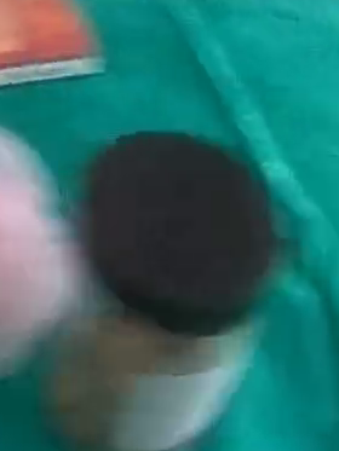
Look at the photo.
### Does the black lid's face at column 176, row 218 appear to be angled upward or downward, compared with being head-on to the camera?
Upward

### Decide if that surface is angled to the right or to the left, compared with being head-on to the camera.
To the right

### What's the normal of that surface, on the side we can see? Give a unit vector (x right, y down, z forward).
(0.22, -0.66, -0.72)

